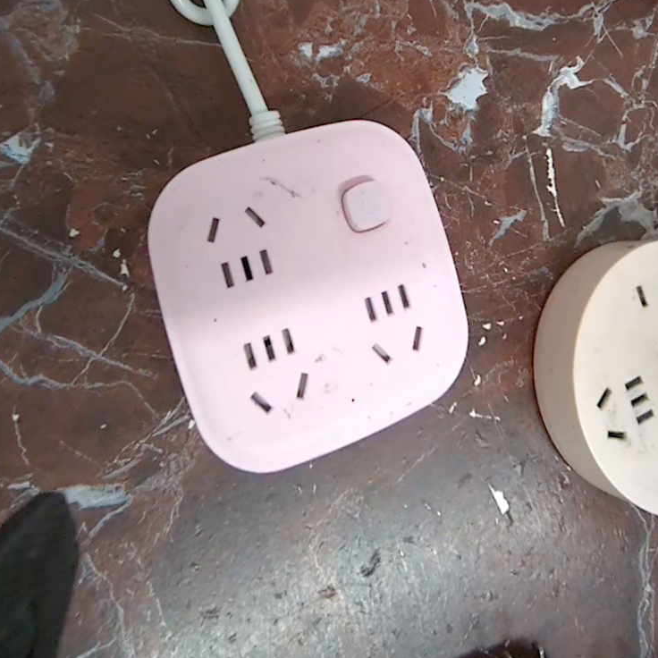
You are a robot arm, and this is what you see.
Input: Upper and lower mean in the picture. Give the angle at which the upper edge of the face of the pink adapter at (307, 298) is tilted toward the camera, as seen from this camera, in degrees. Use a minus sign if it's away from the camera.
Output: 2
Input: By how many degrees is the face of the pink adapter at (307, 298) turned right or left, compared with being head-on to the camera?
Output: 10° right
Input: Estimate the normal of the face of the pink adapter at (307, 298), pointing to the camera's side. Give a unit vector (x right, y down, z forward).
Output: [0.21, 0.07, -0.98]
